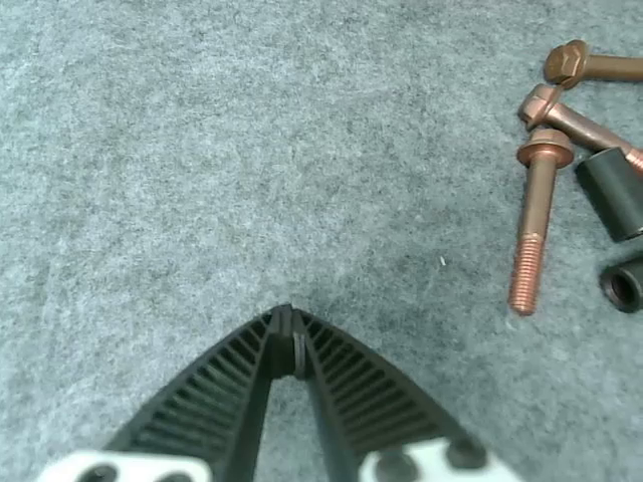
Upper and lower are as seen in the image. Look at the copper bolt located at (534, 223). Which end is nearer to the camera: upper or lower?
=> Lower.
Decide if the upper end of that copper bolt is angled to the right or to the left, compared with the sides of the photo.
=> Right.
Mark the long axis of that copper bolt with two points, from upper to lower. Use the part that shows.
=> (548, 129) and (520, 314)
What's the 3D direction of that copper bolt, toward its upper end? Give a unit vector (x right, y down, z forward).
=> [0.27, -0.92, 0.29]
